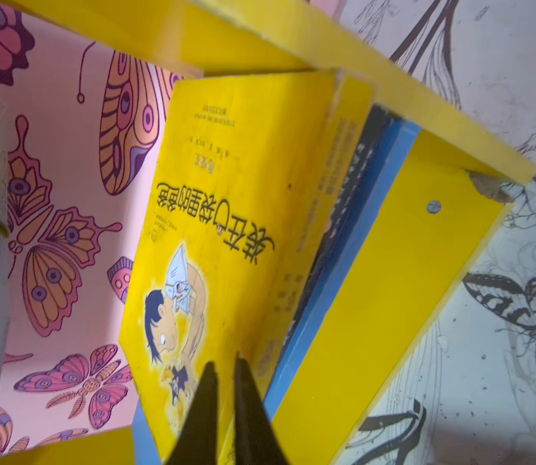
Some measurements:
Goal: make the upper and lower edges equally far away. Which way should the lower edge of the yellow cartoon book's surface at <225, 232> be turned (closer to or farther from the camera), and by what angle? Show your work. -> Normal (right, down, forward): x=-0.71, y=-0.06, z=-0.71
Result: Turn it farther from the camera by 6 degrees.
